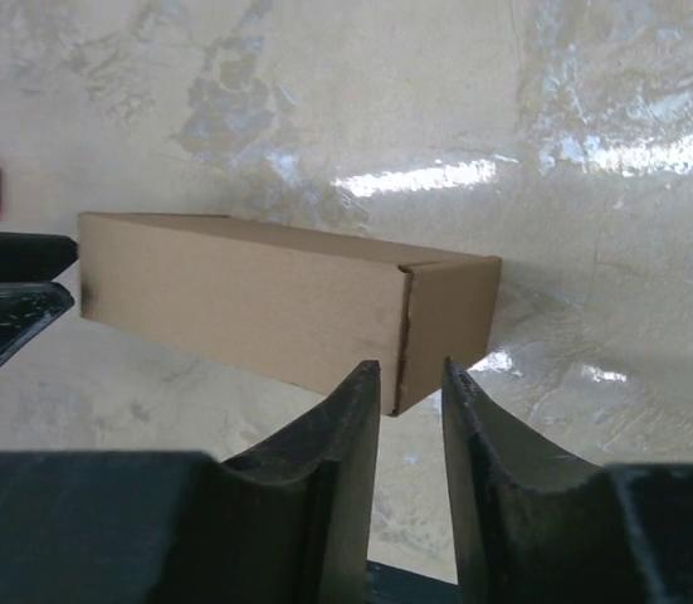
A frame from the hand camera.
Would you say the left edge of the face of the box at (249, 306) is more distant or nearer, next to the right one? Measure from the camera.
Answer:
More distant.
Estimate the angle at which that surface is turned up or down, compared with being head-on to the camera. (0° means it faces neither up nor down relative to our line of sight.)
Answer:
10° down.
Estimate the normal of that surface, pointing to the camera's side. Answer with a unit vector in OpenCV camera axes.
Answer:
[-0.58, 0.12, -0.81]
